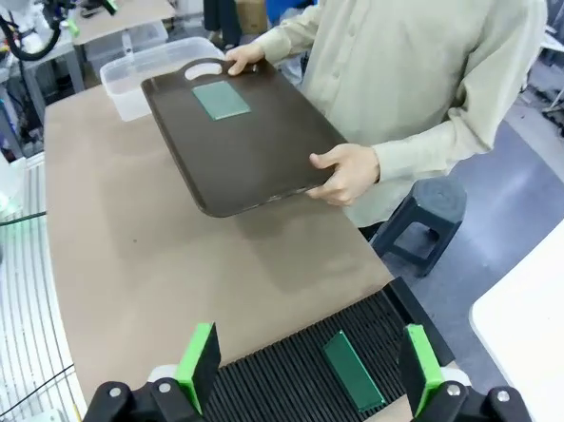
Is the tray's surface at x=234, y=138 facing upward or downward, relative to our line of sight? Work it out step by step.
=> Normal (right, down, forward): (0.15, -0.61, -0.78)
Result: up
